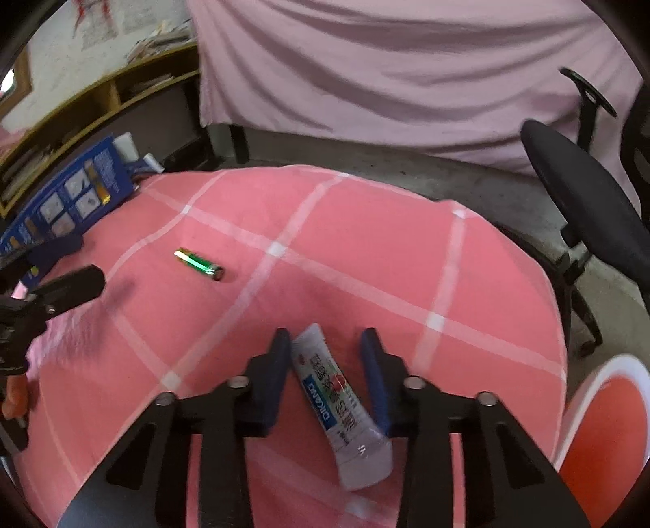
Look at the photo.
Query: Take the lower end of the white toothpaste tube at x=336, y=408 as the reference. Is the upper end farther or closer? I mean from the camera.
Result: Farther
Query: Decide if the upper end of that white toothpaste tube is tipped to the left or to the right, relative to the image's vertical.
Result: Left
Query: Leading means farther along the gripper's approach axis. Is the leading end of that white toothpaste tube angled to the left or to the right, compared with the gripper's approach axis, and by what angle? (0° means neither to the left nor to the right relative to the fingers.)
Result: 26° left
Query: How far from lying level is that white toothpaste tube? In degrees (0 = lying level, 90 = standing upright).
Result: 10°
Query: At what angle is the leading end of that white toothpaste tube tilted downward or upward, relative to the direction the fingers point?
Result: 25° up
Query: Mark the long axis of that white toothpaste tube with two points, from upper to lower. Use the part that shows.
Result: x=297, y=330 and x=377, y=483
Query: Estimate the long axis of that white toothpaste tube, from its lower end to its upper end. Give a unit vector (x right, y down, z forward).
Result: (-0.41, -0.57, 0.71)
